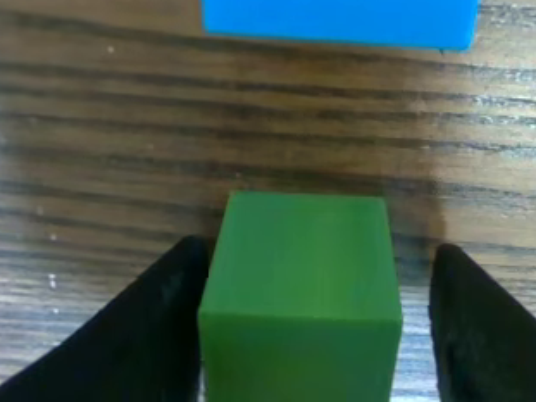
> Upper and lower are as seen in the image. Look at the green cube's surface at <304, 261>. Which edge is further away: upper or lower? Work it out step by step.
Normal (right, down, forward): [0.00, -0.76, -0.66]
Result: the upper edge
